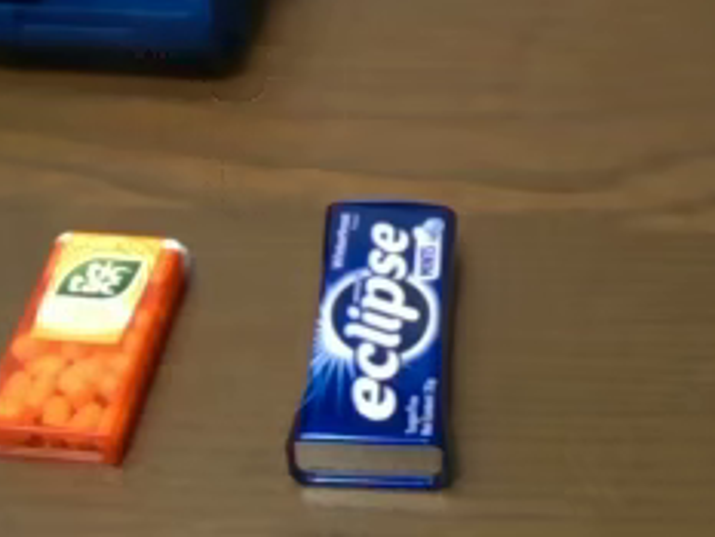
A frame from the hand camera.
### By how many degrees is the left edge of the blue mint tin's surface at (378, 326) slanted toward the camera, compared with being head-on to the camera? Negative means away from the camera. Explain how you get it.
Normal (right, down, forward): x=-0.04, y=-0.63, z=-0.78
Result: -2

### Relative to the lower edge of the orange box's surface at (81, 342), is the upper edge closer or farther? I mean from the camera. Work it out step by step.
Normal (right, down, forward): x=-0.04, y=-0.58, z=-0.82
Result: Farther.

